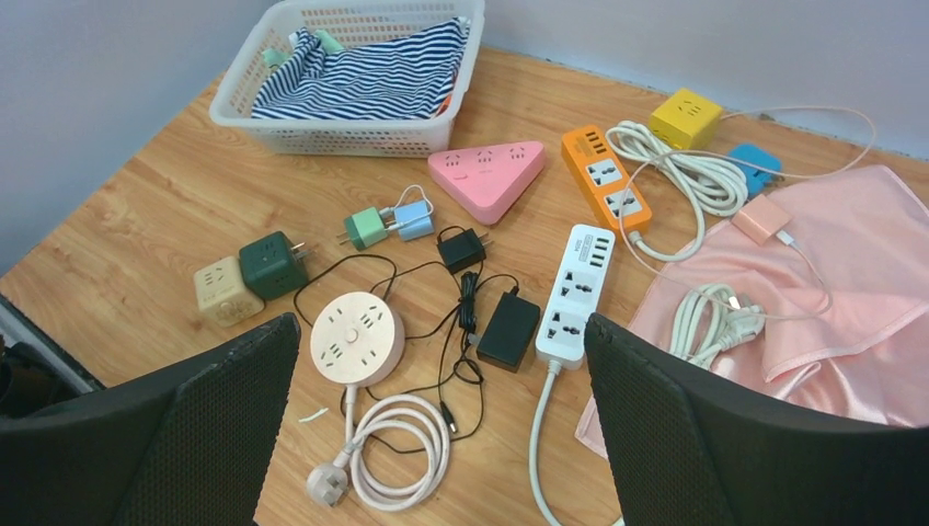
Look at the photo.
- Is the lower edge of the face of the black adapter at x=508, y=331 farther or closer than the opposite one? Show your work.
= Normal (right, down, forward): x=-0.10, y=-0.48, z=-0.87
Result: closer
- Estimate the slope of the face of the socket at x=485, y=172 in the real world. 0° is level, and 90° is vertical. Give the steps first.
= Normal (right, down, forward): x=-0.16, y=-0.63, z=-0.76
Up: x=-0.15, y=-0.48, z=-0.86
Result: 10 deg
